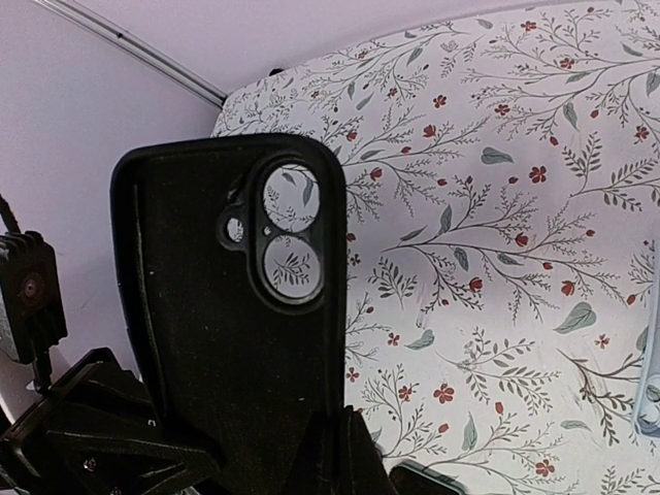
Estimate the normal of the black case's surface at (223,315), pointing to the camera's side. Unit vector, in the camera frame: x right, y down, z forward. [-0.29, 0.23, -0.93]
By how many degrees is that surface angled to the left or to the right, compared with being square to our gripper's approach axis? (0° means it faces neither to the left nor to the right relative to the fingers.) To the left by 17°
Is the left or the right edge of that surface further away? The left edge
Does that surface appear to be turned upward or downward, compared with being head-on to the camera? Downward
